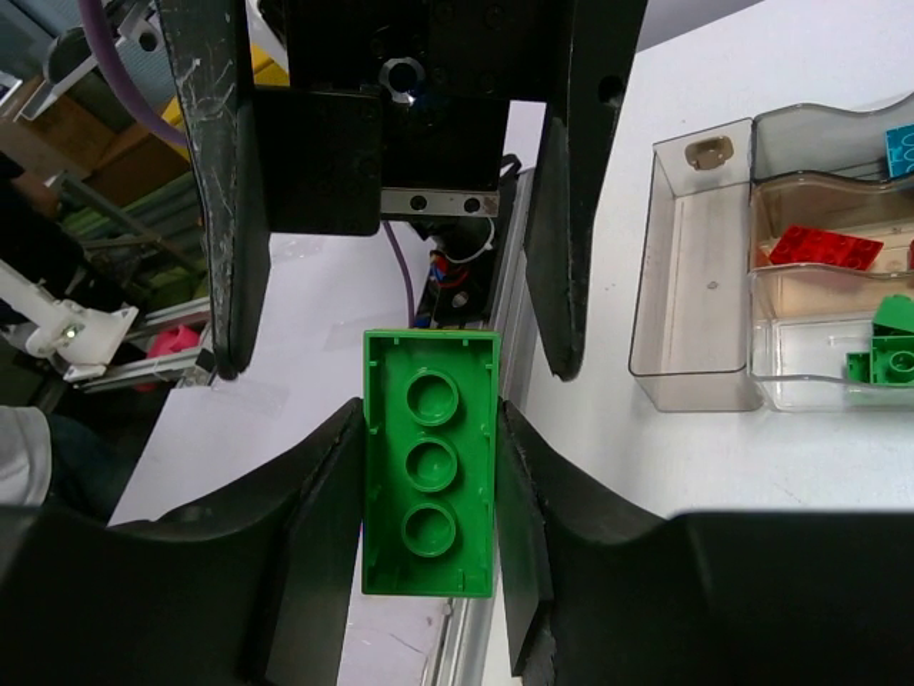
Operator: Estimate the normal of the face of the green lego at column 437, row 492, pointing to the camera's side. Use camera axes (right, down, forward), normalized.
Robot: x=-0.05, y=-0.05, z=-1.00
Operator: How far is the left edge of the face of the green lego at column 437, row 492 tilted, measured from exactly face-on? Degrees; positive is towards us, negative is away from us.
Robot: -5
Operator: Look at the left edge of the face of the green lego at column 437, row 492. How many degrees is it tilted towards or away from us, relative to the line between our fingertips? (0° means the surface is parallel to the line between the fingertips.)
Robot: 3 degrees away
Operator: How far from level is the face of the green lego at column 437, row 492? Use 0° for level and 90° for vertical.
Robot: 44 degrees
